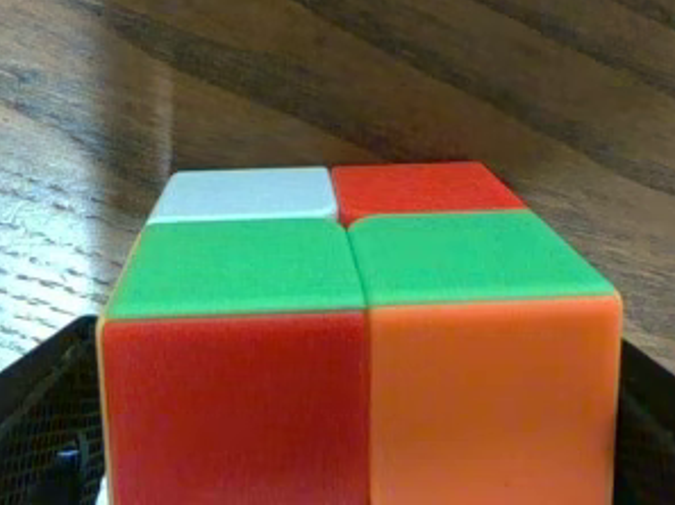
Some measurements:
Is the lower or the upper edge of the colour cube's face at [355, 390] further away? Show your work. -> Normal (right, down, forward): x=0.08, y=0.33, z=-0.94
Result: the lower edge
